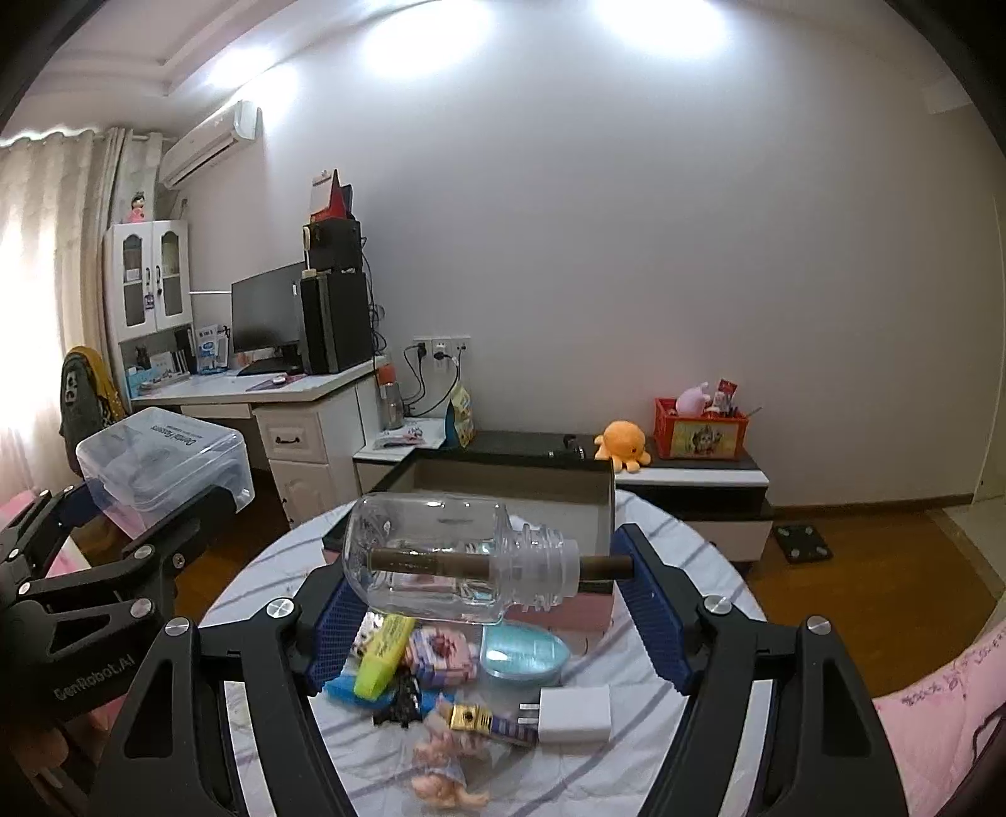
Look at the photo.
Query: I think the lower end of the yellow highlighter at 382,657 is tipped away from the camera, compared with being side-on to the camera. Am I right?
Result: No.
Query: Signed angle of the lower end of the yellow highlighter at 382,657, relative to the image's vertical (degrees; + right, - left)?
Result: -23
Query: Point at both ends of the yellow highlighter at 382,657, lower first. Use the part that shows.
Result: 363,701 and 401,612
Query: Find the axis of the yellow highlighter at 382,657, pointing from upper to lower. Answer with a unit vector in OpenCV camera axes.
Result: (-0.12, 0.33, -0.93)
